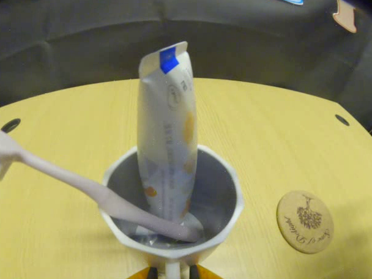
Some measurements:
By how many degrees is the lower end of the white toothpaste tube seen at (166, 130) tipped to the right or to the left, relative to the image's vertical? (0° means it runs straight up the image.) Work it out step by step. Ends: lower (166, 221); upper (166, 41)
Result: 0 degrees.
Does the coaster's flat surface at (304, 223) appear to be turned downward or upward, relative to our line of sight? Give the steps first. Normal (right, down, forward): (0.10, -0.75, -0.66)
Result: Up.
